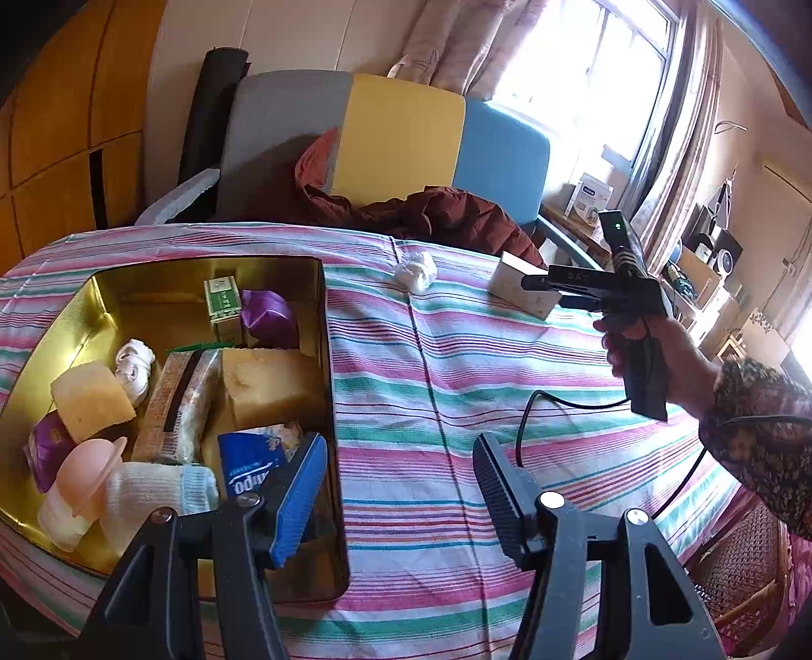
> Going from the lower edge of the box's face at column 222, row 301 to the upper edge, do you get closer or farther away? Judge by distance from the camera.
farther away
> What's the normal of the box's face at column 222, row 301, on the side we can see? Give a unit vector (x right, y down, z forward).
x=0.21, y=-0.77, z=-0.60
